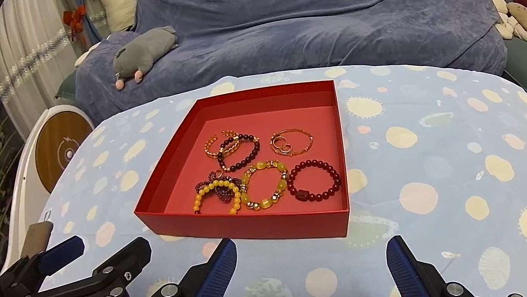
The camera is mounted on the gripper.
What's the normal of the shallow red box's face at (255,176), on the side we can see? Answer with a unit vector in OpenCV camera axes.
(-0.25, -0.73, -0.64)
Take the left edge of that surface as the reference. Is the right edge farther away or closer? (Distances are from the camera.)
Closer
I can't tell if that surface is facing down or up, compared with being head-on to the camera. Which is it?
Up
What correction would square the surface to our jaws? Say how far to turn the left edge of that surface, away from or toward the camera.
Turn it toward the camera by 6 degrees
